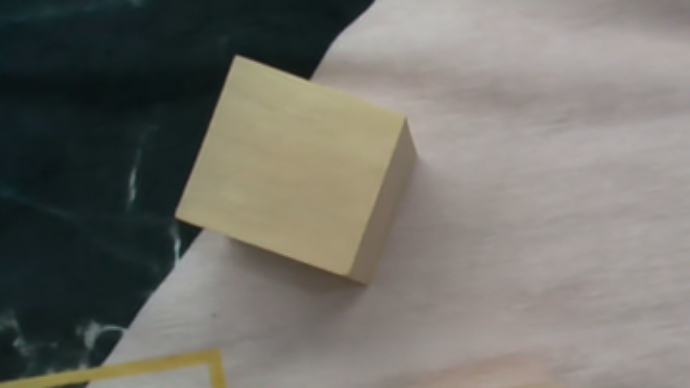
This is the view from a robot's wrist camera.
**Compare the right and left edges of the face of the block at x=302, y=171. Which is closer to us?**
Right

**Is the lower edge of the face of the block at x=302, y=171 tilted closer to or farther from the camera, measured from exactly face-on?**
Closer

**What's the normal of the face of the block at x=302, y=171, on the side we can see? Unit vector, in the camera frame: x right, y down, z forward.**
x=-0.13, y=-0.18, z=-0.98

